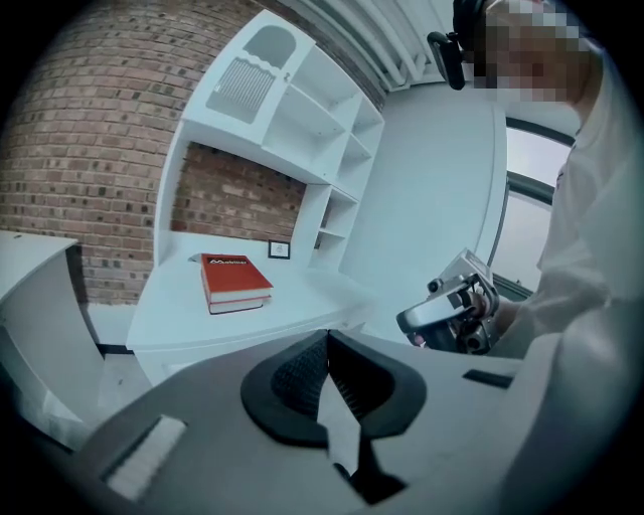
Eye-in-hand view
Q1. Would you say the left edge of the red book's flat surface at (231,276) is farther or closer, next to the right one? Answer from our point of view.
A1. Closer.

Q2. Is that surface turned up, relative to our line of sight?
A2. Yes.

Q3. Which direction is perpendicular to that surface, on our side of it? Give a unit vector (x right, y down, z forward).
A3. x=0.31, y=-0.92, z=-0.24

